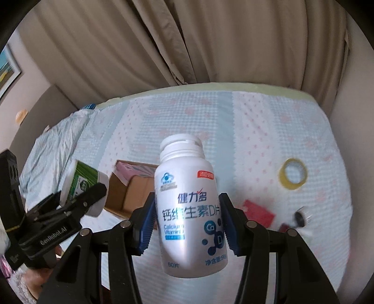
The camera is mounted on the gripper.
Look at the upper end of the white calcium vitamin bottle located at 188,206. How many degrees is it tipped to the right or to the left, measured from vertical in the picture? 7° to the left
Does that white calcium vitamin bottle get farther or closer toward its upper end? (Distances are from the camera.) farther
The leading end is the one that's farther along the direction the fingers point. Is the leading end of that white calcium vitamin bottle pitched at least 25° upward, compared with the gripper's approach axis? yes
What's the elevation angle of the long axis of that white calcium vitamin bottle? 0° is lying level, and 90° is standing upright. 1°
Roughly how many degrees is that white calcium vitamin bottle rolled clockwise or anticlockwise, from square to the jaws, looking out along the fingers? 10° anticlockwise
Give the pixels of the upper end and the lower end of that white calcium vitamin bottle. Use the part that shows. 179,133 and 197,277
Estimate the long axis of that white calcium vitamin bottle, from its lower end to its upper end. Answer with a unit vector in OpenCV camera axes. (-0.12, -0.84, 0.53)
